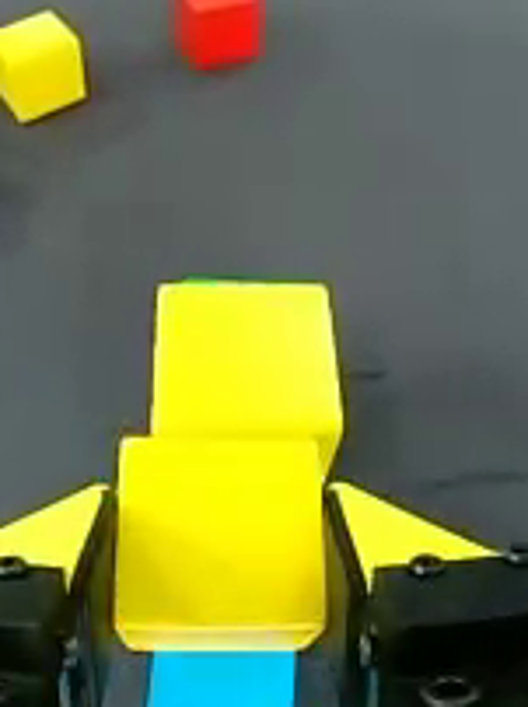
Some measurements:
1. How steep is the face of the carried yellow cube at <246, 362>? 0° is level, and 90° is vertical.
1°
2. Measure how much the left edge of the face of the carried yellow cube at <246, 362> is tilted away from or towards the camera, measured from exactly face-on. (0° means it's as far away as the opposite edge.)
1° towards
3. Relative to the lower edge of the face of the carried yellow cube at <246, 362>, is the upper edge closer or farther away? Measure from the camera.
Farther away
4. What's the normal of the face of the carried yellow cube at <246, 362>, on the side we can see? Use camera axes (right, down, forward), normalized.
x=0.04, y=-0.54, z=-0.84
